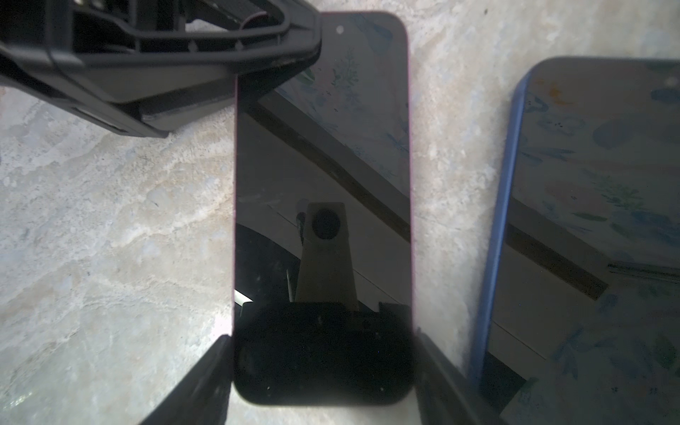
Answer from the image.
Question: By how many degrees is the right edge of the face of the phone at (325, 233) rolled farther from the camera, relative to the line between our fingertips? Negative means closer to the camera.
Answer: -3

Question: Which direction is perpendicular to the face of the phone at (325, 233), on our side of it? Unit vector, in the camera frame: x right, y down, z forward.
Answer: [0.03, -0.10, -0.99]

